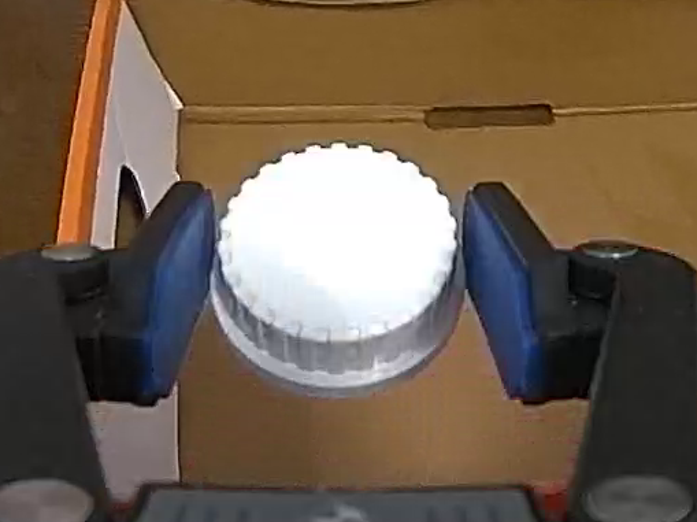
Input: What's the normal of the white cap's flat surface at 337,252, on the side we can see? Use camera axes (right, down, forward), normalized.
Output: x=-0.04, y=-0.52, z=-0.86
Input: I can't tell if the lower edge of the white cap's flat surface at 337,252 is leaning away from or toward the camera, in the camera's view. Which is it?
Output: toward
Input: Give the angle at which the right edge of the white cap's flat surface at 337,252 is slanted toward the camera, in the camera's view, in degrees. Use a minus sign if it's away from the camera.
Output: 3
